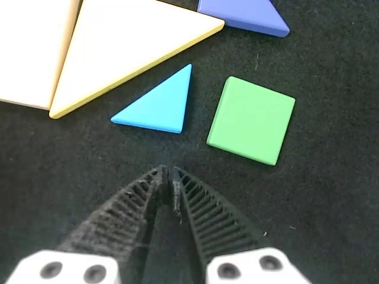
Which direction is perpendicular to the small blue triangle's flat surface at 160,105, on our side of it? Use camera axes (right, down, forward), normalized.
x=0.07, y=-0.09, z=-0.99
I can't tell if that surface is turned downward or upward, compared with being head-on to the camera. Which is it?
upward
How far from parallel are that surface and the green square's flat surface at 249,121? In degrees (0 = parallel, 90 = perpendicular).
2 degrees
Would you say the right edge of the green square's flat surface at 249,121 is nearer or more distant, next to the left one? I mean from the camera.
more distant
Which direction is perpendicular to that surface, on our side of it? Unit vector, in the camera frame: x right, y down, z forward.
x=0.08, y=-0.05, z=-0.99
